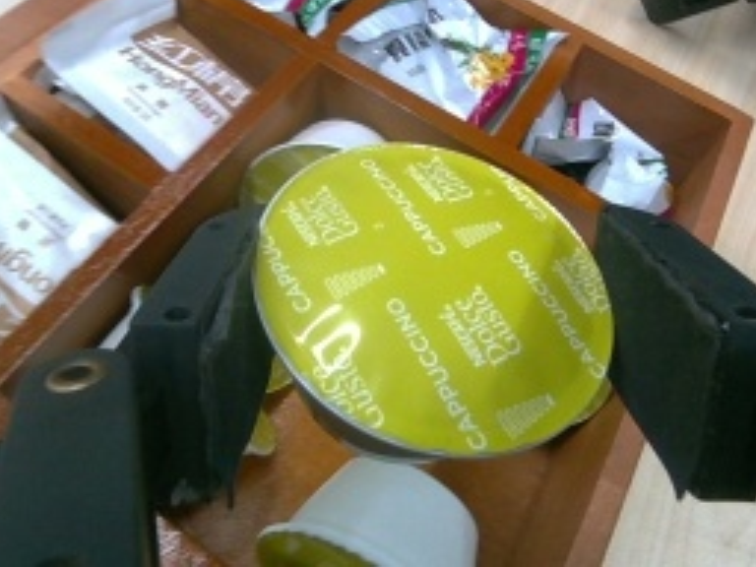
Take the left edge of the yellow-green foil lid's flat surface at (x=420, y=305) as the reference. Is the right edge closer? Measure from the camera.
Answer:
No.
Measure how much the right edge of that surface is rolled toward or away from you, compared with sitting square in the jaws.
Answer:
Away from me by 5°.
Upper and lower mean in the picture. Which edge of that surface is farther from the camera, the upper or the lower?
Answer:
The upper edge.
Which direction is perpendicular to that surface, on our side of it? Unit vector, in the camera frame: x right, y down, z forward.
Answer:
(0.09, -0.50, -0.86)
